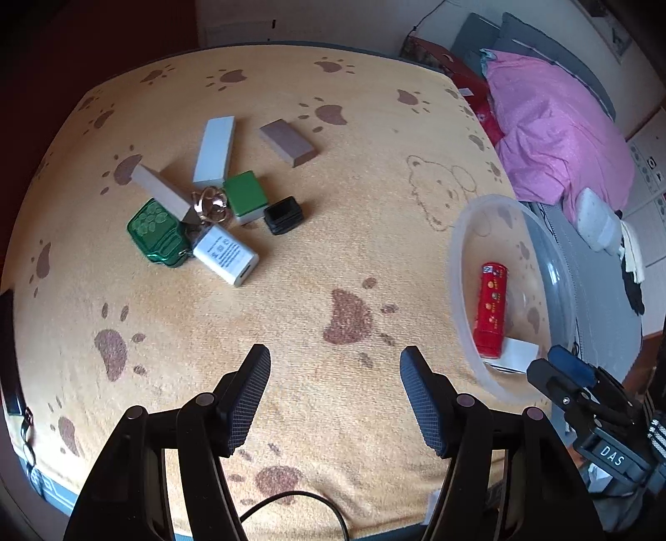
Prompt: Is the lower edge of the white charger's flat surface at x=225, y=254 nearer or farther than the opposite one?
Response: nearer

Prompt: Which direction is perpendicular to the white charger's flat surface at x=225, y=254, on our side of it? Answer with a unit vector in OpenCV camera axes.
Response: [0.19, -0.27, -0.94]

